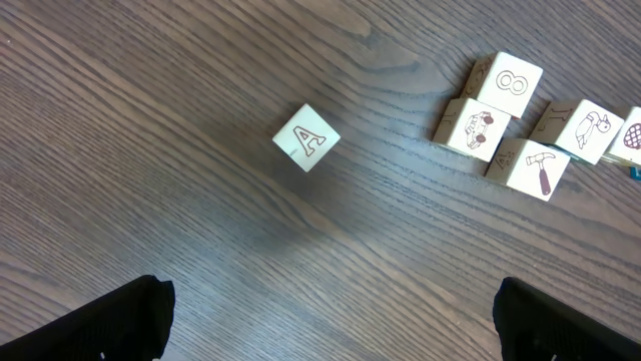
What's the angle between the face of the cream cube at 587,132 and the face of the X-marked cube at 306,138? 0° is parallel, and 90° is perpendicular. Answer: 2 degrees
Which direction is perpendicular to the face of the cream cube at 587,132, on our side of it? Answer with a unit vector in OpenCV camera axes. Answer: (-0.02, 0.15, -0.99)
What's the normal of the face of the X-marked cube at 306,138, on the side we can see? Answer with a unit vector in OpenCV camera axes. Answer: (0.01, 0.18, -0.98)
